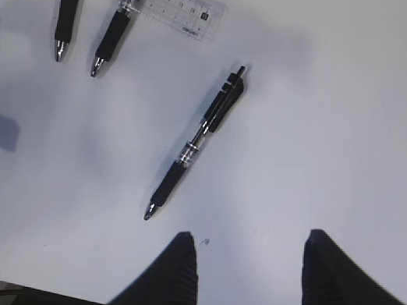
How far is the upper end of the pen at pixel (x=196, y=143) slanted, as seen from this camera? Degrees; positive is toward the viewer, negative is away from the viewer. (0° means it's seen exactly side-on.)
6
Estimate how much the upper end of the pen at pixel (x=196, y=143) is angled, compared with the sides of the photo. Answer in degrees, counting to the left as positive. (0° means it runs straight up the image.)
-34
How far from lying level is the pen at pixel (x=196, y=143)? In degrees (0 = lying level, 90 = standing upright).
0°
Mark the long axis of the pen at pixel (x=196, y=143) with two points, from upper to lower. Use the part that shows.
(x=246, y=68) and (x=144, y=219)
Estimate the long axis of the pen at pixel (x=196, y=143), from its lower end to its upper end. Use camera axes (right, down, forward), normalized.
x=0.55, y=-0.83, z=-0.11
